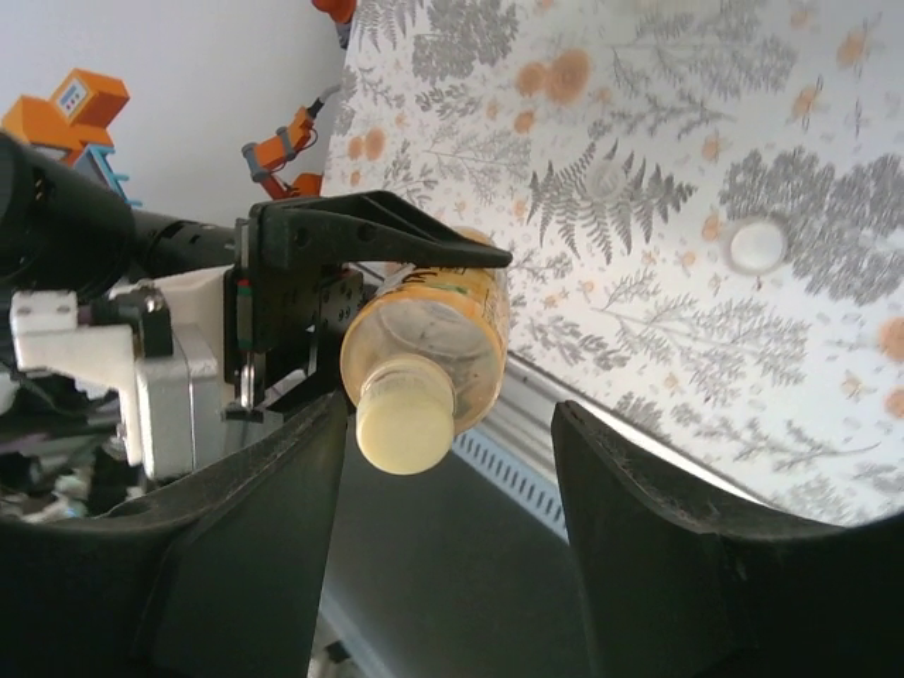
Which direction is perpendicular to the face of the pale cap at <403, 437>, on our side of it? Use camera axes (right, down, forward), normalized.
(0.08, 0.21, -0.97)
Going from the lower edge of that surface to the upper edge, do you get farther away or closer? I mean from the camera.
closer
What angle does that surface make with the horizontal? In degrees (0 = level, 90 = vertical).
50°
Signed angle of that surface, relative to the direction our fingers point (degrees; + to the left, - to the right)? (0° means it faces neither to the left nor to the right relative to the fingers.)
-6
